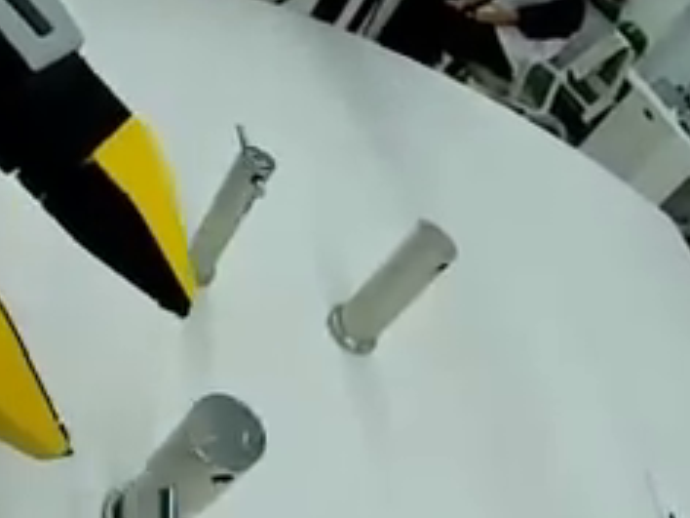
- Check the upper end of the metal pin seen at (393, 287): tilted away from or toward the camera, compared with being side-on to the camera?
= toward
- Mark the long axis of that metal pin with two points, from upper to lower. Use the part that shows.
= (446, 233) and (339, 342)
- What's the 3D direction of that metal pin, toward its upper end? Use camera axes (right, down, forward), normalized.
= x=0.55, y=-0.64, z=-0.54
